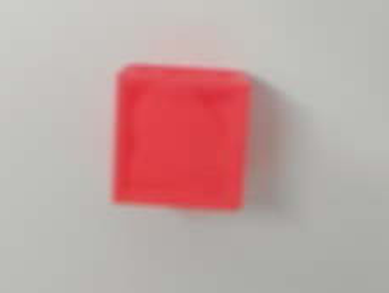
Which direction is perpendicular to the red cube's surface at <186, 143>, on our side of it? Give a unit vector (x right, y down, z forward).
(0.03, 0.14, -0.99)
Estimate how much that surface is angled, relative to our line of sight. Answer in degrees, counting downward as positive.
8
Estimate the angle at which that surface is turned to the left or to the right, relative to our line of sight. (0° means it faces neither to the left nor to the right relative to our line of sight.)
To the right by 1 deg
